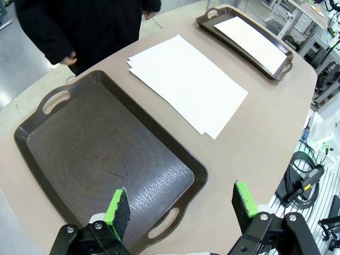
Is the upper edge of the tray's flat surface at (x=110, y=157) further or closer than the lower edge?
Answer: further
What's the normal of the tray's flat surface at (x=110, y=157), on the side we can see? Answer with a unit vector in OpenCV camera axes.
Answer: (0.18, -0.43, -0.89)
